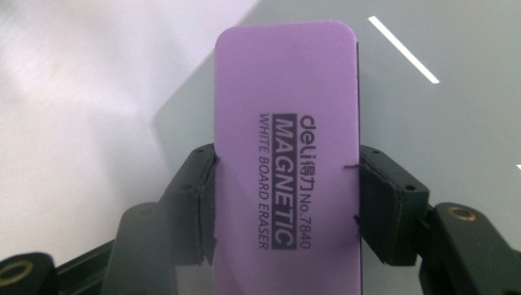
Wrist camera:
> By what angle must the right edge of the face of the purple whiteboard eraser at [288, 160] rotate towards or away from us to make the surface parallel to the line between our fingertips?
turn it away from us by 7°
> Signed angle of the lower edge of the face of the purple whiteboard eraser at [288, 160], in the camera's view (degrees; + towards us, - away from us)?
2
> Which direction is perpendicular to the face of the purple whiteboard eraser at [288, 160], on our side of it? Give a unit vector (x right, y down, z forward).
(-0.11, -0.09, -0.99)
